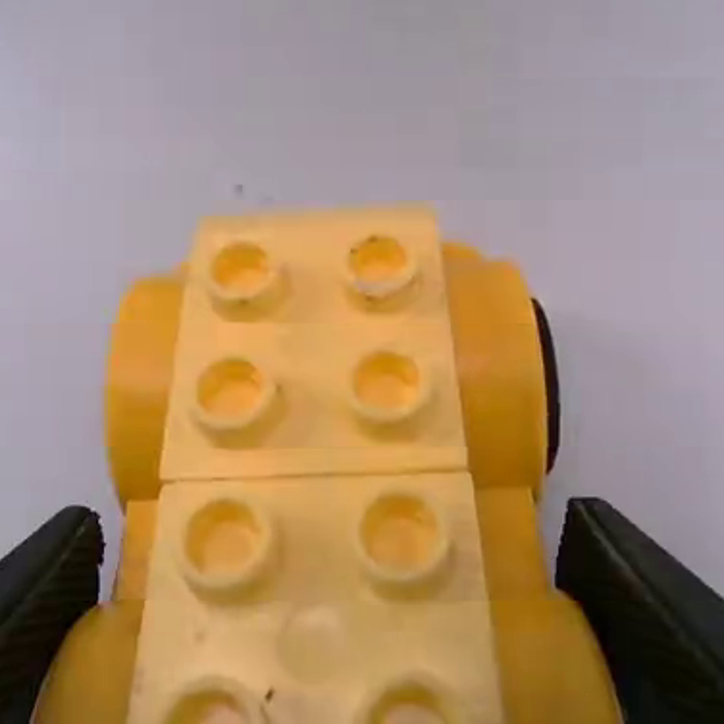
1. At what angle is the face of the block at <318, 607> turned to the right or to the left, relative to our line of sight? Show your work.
Normal (right, down, forward): x=-0.02, y=-0.51, z=-0.86
Result: 4° to the left
